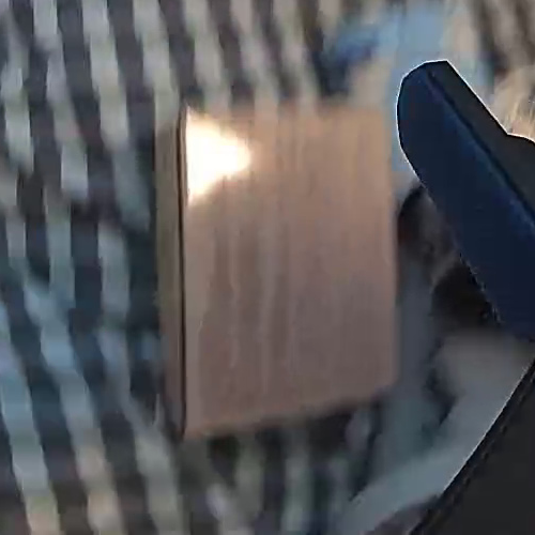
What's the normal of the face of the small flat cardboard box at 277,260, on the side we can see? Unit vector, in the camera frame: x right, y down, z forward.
x=0.25, y=0.13, z=-0.96
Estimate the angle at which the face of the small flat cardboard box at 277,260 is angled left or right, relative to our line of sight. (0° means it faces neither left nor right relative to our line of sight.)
15 degrees right
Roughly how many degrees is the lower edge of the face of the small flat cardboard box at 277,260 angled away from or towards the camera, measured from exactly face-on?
7 degrees away
